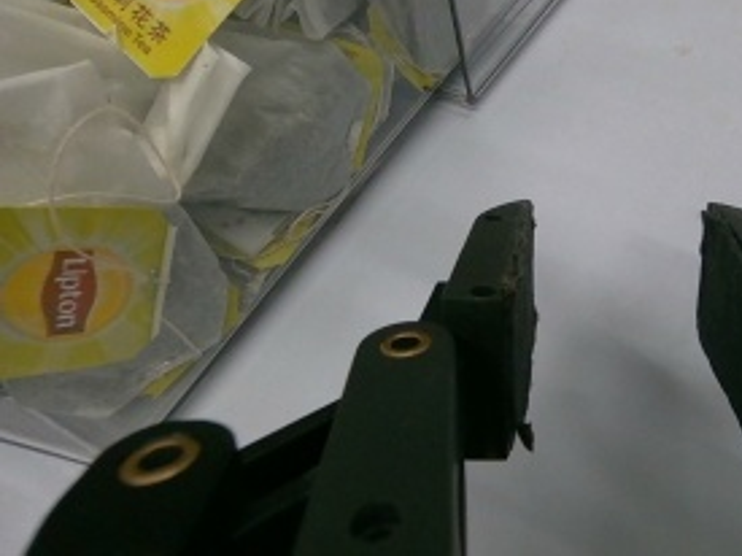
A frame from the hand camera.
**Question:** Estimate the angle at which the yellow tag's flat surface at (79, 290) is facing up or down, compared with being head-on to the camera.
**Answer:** Down by 28°

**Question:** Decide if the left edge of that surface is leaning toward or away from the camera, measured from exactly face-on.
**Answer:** Toward

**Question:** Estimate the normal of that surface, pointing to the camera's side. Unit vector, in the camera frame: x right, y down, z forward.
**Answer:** [0.57, 0.44, -0.70]

